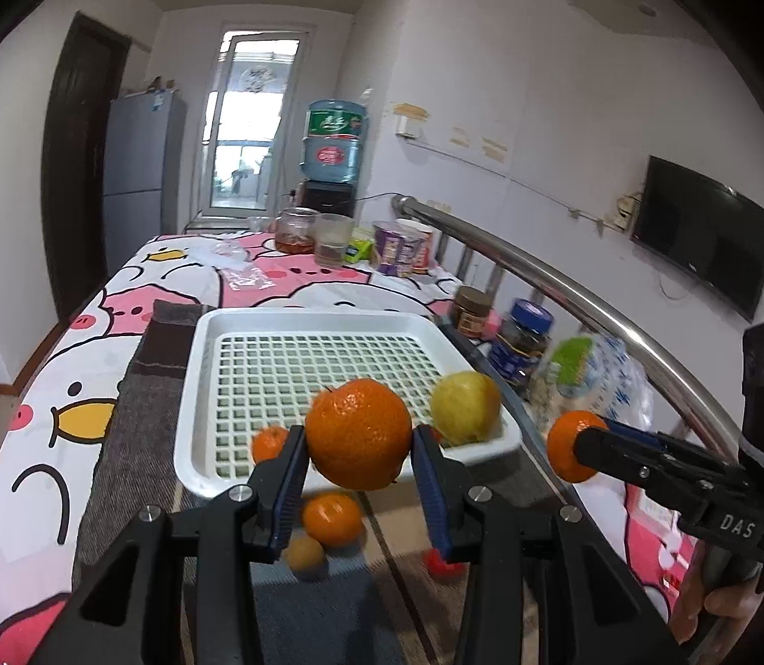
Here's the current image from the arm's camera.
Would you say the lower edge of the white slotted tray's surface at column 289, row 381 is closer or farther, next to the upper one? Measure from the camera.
Closer.
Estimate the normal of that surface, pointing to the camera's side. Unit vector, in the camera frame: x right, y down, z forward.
(0.23, -0.84, -0.49)
